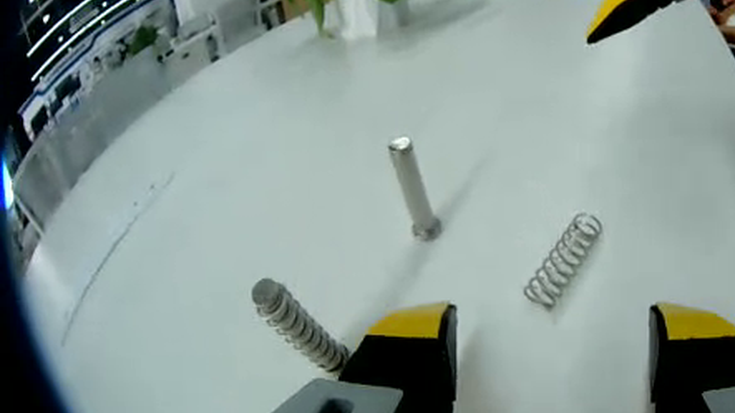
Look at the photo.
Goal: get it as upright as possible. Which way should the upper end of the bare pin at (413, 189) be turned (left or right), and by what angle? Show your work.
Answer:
Ends: upper (397, 137); lower (431, 240)
Axis, lower to upper (right, down, forward): x=-0.33, y=-0.71, z=-0.62
Up: x=-0.34, y=-0.71, z=-0.61
Result: 0°
